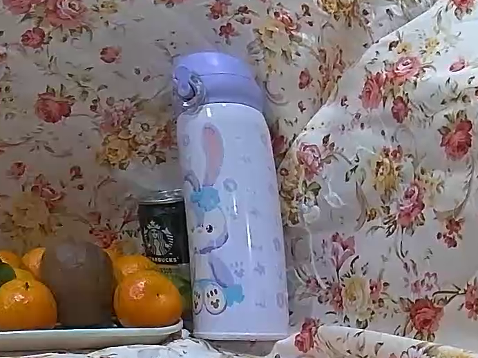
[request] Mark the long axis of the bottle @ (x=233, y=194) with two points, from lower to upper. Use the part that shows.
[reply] (x=240, y=340) and (x=210, y=51)
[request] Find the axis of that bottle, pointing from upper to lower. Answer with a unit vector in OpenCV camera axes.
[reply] [0.06, 0.96, -0.26]
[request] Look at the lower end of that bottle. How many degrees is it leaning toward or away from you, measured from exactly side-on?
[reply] toward by 14 deg
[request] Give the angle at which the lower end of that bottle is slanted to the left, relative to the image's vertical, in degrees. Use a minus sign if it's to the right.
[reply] -6
